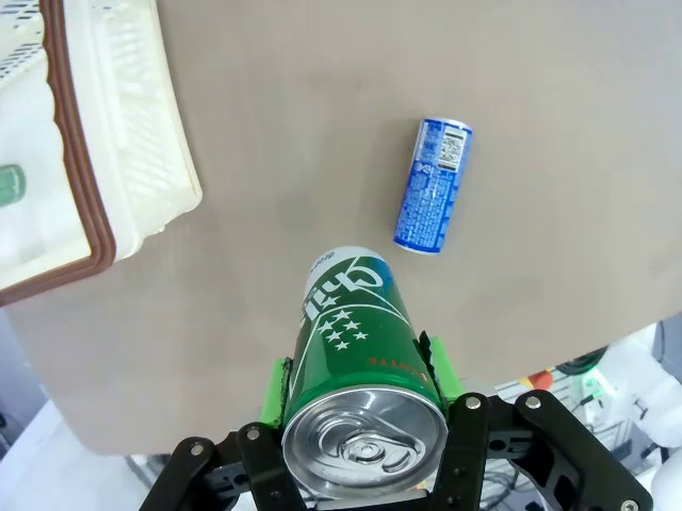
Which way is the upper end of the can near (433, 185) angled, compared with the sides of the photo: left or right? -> right
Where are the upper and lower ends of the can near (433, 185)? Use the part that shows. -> (448, 118) and (416, 252)
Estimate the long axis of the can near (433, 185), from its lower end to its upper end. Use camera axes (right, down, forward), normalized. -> [0.18, -0.93, -0.31]
